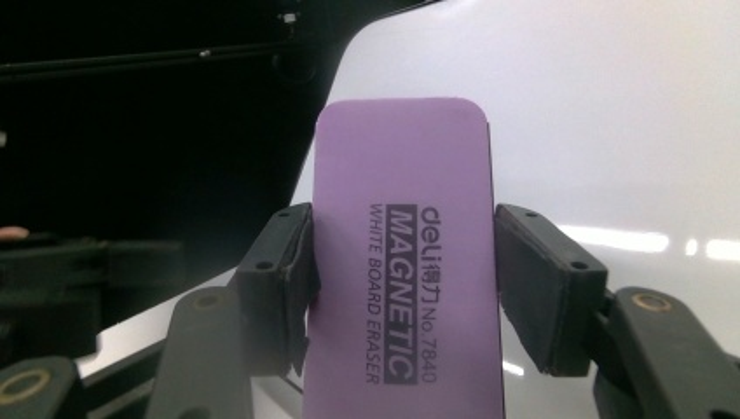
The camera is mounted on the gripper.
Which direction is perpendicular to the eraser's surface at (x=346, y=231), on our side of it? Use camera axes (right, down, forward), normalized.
[0.08, -0.08, -0.99]
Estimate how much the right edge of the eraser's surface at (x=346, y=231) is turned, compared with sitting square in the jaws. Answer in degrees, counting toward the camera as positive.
-4
